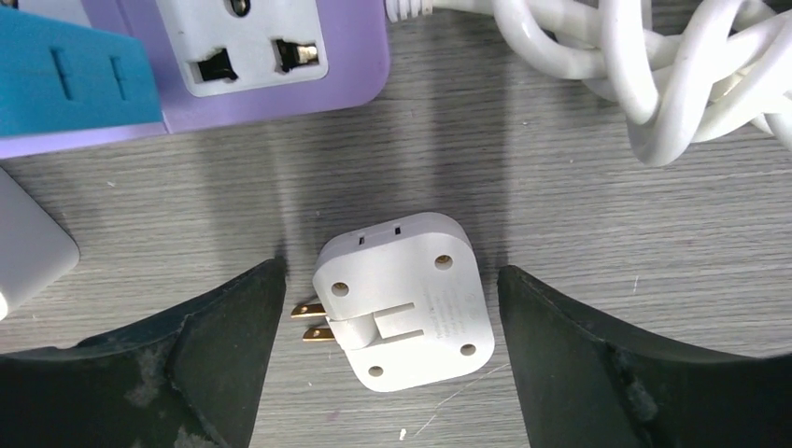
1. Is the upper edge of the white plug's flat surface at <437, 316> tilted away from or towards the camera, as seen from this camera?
Towards
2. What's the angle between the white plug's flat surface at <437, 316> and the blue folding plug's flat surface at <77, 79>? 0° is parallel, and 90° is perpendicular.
88 degrees
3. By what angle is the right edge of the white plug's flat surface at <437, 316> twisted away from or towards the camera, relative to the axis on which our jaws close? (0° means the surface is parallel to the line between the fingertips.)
0 degrees
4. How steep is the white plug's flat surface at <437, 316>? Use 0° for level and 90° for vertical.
3 degrees
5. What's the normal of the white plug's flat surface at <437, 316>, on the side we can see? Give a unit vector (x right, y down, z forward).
(-0.01, 0.41, -0.91)
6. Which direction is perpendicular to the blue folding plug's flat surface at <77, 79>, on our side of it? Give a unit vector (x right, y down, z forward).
(1.00, -0.08, -0.01)
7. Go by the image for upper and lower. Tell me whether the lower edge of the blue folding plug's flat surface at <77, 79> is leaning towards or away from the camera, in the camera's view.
Towards
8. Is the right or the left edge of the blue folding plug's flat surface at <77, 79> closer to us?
Left
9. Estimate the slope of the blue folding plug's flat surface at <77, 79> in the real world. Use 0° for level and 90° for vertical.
89 degrees
